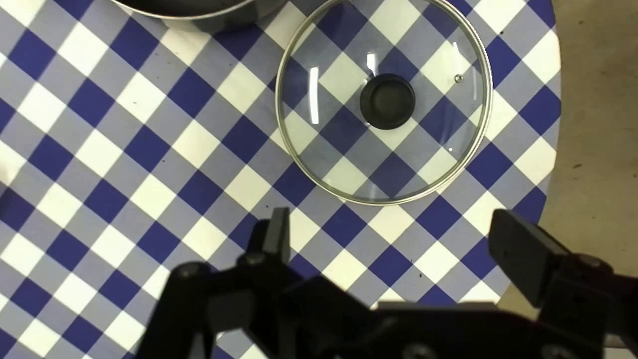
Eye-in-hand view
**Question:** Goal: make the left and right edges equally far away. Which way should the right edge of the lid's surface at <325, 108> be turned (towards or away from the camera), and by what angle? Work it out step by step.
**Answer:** Normal (right, down, forward): x=0.00, y=0.20, z=-0.98
Result: Turn it 1° towards the camera

